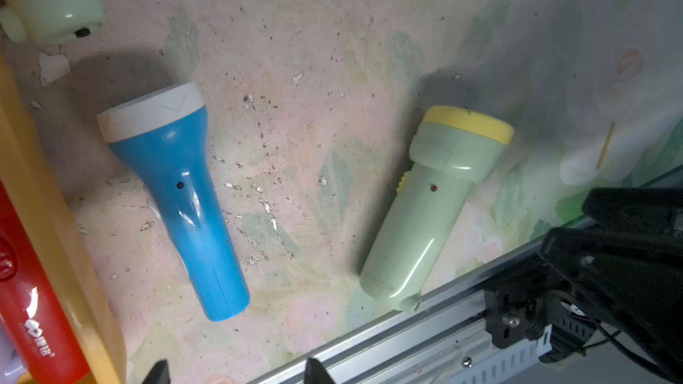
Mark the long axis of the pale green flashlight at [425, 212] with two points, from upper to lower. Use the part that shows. [474, 111] and [380, 302]
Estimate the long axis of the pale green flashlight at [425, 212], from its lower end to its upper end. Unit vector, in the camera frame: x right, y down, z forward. (0.36, -0.91, -0.23)
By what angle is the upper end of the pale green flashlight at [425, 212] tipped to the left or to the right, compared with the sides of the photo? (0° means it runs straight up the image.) Right by 26°.
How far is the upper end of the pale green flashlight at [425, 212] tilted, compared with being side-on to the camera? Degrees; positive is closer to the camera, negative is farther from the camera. 12
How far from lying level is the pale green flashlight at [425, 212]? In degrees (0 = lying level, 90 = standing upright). 7°.
